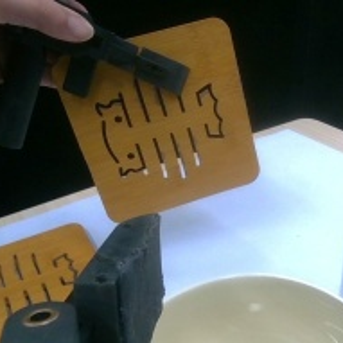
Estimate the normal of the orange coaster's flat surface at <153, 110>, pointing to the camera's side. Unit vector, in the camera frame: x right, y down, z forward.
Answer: x=0.08, y=0.24, z=-0.97
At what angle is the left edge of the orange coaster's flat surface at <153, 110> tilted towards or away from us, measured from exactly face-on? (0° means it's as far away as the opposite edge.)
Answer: 2 degrees towards.
